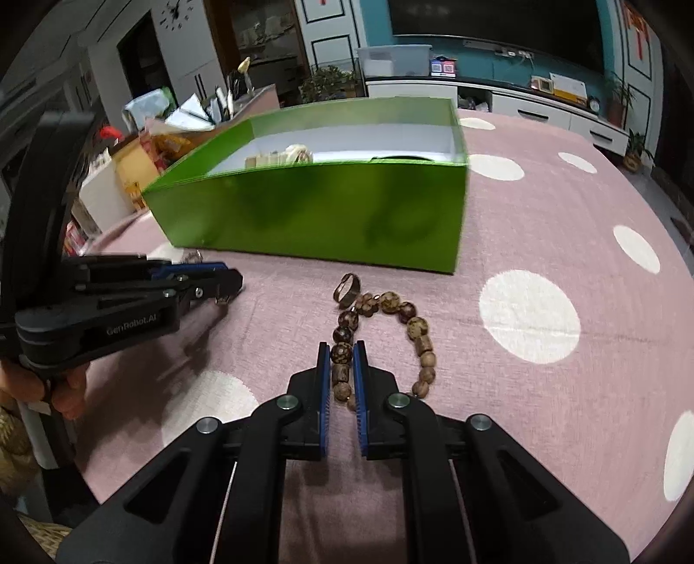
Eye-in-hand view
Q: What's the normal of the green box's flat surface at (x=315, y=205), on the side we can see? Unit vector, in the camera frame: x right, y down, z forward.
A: x=-0.29, y=0.74, z=-0.60
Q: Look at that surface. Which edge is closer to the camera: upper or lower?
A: Upper.
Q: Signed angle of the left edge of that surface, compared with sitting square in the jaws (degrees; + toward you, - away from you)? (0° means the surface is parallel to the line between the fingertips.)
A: -17
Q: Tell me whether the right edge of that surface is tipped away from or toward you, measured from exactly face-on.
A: Toward.
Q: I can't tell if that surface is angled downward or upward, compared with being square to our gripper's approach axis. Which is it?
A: Down.
